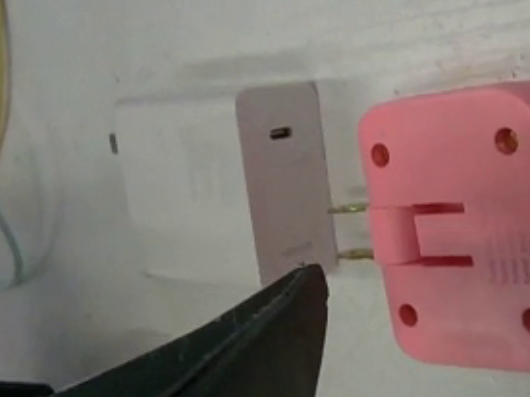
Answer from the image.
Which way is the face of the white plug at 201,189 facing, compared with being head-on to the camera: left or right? Left.
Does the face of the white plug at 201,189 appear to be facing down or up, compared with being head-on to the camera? Down.
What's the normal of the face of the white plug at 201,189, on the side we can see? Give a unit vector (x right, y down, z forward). x=-0.75, y=0.20, z=-0.63
